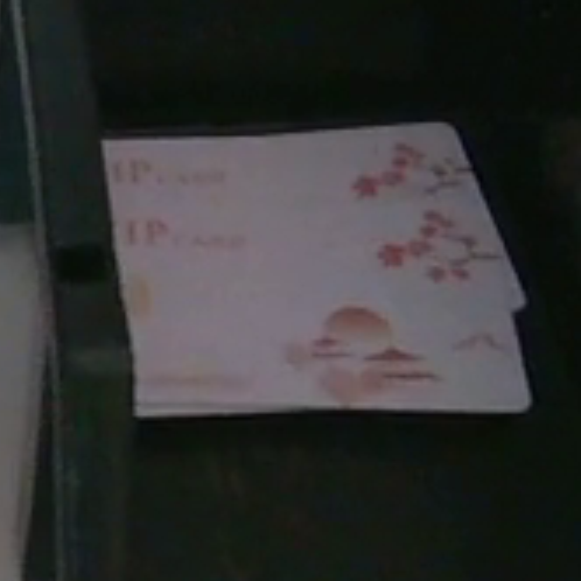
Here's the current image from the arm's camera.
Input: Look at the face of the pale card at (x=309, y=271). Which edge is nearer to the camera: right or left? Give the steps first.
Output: Normal (right, down, forward): x=0.19, y=-0.68, z=-0.70
Result: left
